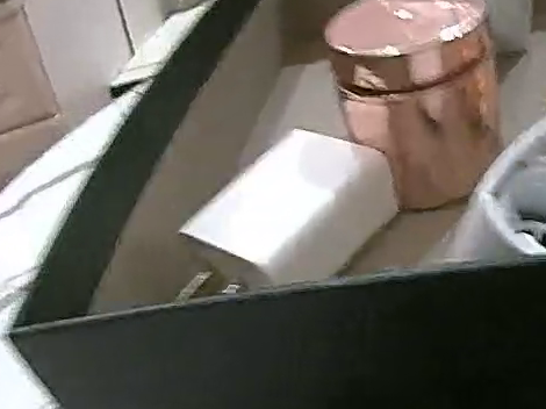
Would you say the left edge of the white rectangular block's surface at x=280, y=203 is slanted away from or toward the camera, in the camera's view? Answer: away
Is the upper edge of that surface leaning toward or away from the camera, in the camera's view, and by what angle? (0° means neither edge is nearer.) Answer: 52° away
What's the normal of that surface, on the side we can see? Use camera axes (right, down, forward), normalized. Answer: [-0.29, -0.76, -0.59]
